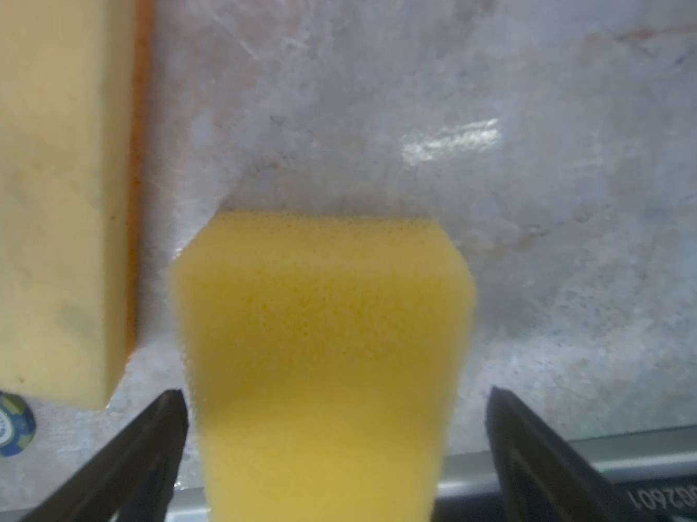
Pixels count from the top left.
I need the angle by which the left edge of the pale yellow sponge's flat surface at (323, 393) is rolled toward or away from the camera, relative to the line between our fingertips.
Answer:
2 degrees away
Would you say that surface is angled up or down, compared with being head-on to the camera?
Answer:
Down
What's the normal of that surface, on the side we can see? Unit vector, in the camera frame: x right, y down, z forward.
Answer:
(0.00, 0.51, -0.86)
